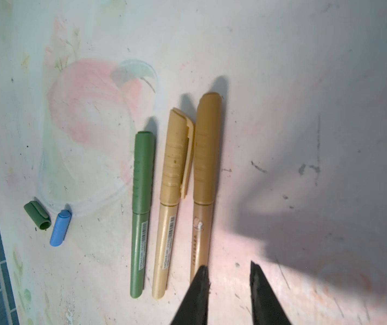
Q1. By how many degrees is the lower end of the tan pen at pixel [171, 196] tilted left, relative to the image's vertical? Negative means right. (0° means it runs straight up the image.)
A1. 9

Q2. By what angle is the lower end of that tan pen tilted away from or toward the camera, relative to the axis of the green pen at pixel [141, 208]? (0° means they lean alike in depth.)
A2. 2 deg away

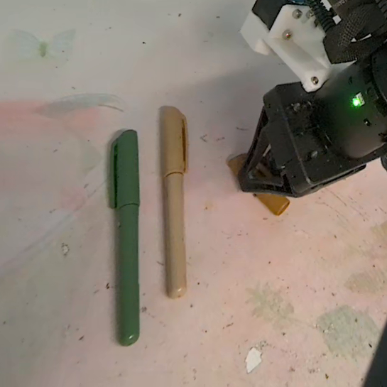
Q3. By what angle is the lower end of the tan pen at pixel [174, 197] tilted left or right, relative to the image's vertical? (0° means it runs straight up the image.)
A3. 1 deg right

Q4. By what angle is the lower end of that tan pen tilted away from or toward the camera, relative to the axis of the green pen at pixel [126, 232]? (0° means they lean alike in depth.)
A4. 1 deg toward

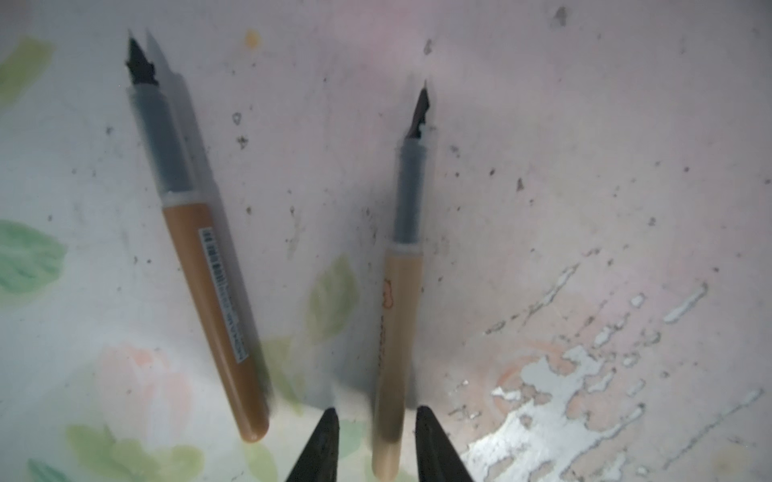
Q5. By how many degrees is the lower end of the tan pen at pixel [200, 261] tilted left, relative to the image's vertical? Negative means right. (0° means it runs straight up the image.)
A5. -18

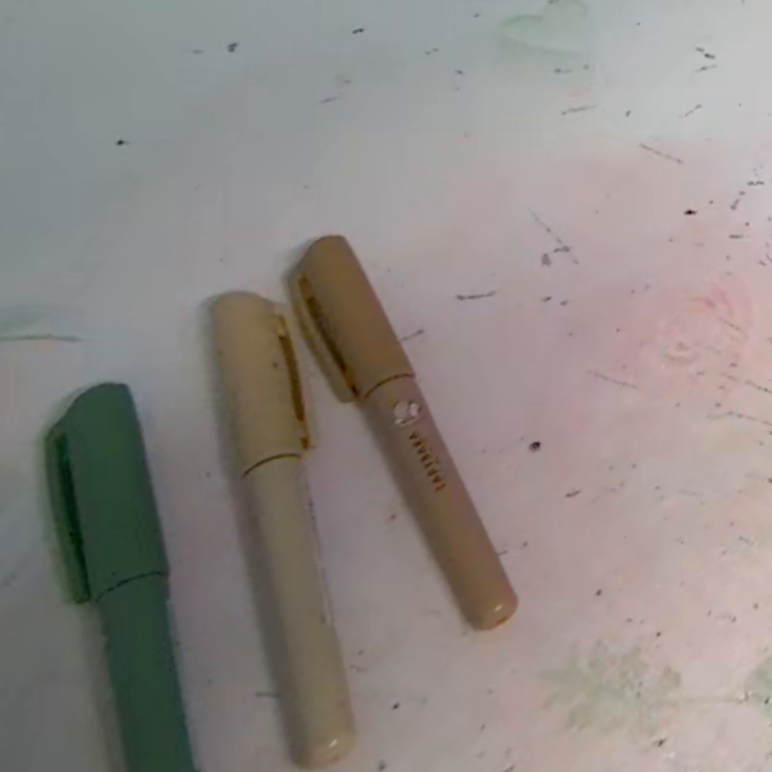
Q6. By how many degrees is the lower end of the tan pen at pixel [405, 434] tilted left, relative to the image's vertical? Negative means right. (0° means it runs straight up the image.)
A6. -27

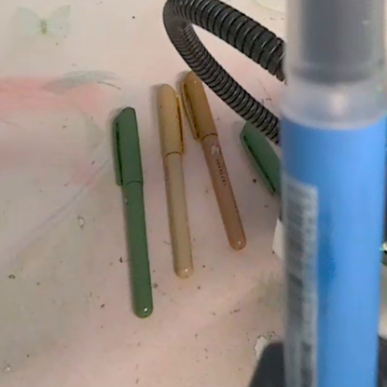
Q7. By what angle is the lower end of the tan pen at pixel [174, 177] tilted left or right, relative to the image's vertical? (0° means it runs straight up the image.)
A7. 5 deg right

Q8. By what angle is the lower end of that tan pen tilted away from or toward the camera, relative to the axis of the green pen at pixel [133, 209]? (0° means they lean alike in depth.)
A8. 2 deg away

